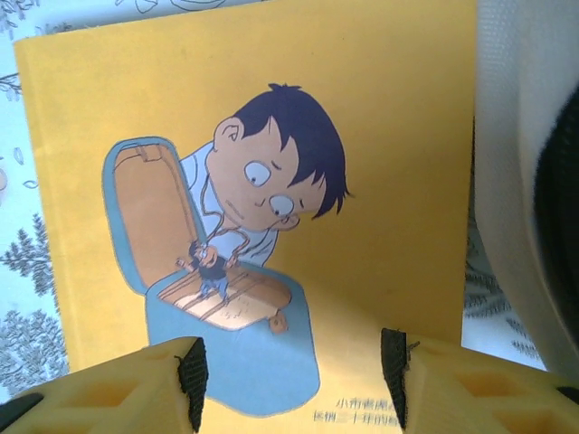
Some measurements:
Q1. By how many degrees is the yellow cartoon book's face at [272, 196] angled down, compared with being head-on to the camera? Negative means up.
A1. 9

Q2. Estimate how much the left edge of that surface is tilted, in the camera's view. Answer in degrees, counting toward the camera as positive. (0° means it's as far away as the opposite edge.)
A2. -17

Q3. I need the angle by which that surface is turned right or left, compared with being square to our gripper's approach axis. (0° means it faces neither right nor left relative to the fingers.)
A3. left by 15 degrees

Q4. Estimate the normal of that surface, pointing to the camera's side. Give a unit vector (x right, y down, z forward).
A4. (-0.25, 0.20, -0.95)

